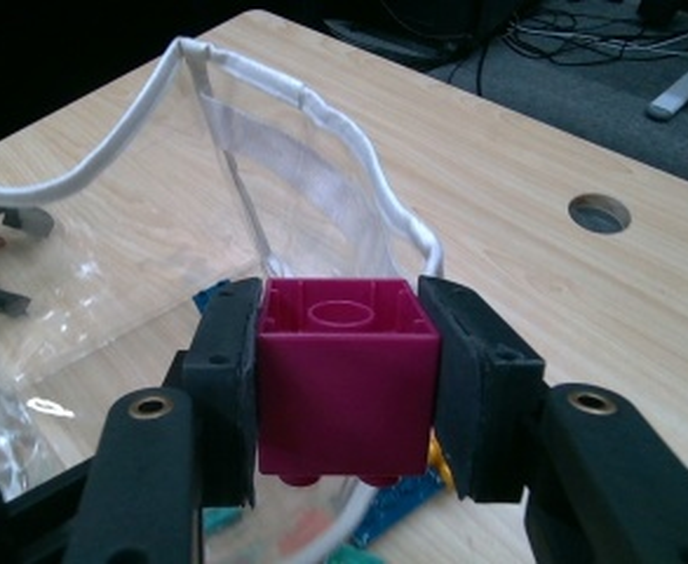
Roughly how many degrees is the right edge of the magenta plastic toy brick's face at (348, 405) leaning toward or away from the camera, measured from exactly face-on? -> away from the camera by 5 degrees
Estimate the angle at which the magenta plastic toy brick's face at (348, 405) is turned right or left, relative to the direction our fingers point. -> left by 1 degree
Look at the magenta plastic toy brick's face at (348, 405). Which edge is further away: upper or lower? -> the lower edge
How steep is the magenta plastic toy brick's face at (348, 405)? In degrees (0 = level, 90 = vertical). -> 53 degrees
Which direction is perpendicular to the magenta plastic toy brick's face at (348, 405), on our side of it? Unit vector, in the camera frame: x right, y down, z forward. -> [0.07, 0.26, -0.96]
